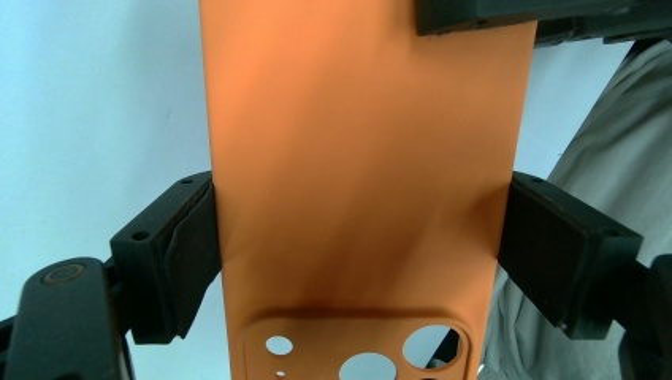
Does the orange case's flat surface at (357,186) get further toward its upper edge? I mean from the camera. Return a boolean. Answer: False
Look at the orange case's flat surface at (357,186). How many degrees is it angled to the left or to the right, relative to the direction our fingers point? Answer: 0 degrees.
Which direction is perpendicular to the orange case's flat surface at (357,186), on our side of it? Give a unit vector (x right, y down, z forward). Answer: x=0.01, y=0.27, z=-0.96
